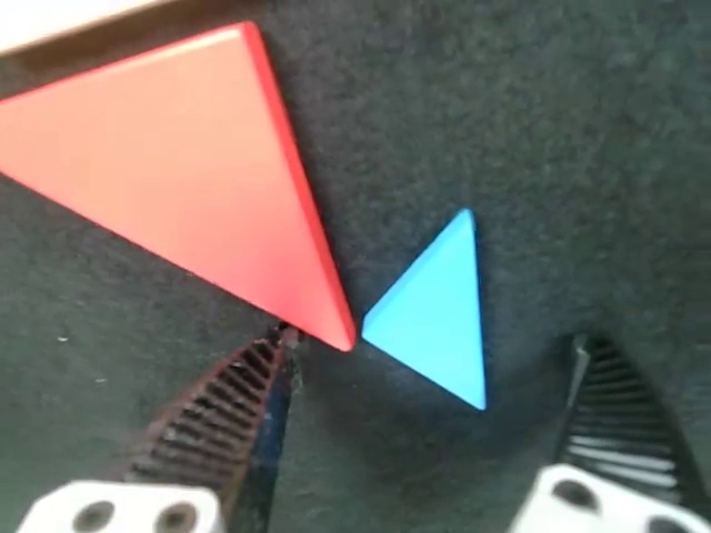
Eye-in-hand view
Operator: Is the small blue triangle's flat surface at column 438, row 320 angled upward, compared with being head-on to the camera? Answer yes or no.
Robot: No.
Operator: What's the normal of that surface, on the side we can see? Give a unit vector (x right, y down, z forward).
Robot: [-0.07, 0.46, -0.89]
